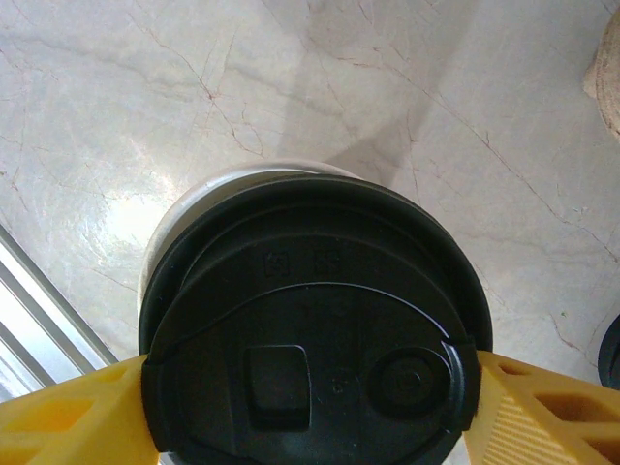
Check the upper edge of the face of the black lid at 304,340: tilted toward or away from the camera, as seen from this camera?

Toward.

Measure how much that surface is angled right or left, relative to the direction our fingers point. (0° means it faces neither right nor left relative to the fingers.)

Left by 1 degree.

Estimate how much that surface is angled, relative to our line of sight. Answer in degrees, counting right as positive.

-2

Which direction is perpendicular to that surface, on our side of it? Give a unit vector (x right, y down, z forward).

[-0.01, 0.17, -0.98]

